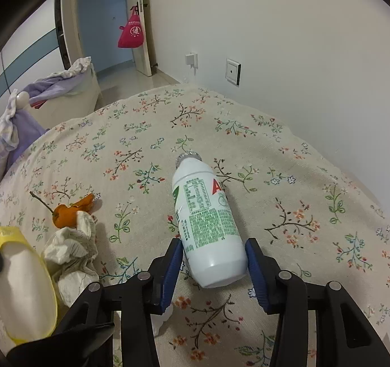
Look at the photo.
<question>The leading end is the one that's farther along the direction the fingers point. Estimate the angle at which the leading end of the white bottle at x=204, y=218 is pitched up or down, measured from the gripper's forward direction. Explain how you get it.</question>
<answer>Ends: upper x=185, y=151; lower x=225, y=285
Axis, lower to upper (right, down, forward): (-0.21, -0.74, 0.64)
Fingers: (0.11, -0.17, 0.98)
Result: 41 degrees up</answer>
